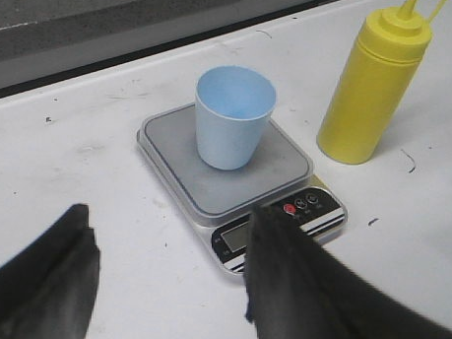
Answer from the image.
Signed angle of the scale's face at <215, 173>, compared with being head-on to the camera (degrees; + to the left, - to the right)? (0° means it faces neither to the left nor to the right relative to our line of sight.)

-9

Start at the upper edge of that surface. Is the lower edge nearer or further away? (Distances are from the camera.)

nearer

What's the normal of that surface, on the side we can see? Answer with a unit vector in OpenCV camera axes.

(0.14, -0.63, -0.76)

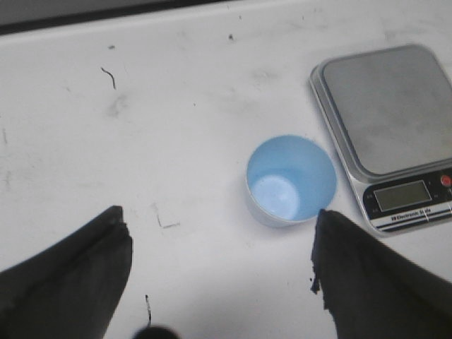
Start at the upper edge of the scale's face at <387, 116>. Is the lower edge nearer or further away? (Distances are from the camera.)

nearer

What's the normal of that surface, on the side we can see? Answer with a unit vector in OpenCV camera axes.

(0.02, -0.30, -0.95)

